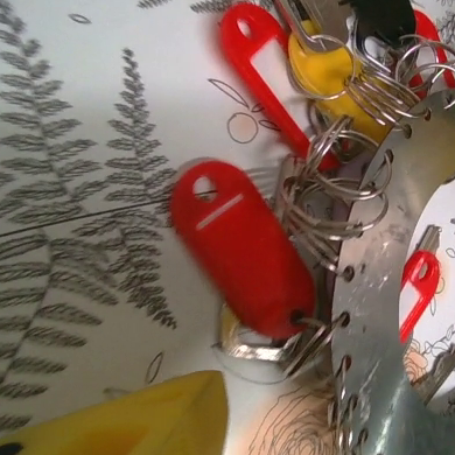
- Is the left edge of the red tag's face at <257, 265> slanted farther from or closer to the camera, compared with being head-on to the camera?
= Closer
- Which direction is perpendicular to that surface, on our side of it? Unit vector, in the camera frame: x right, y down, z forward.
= [0.34, -0.06, -0.94]
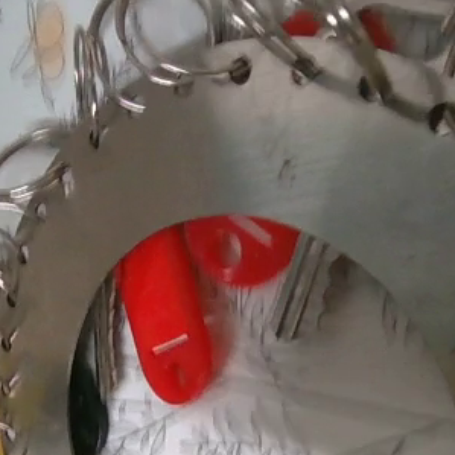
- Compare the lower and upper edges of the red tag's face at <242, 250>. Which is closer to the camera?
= Upper
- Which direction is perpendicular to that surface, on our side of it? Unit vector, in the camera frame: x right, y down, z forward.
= [-0.55, 0.28, -0.79]
